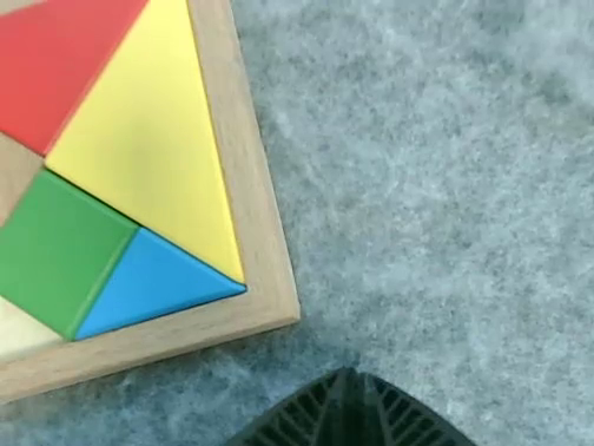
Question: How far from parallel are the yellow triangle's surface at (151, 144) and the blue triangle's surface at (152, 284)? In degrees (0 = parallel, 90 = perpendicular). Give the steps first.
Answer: Normal (right, down, forward): x=-0.28, y=-0.25, z=-0.93
Other normal: x=-0.29, y=-0.22, z=-0.93
Result: 2°

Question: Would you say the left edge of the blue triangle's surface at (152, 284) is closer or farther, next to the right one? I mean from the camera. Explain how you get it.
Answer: Normal (right, down, forward): x=-0.29, y=-0.22, z=-0.93
Result: Farther

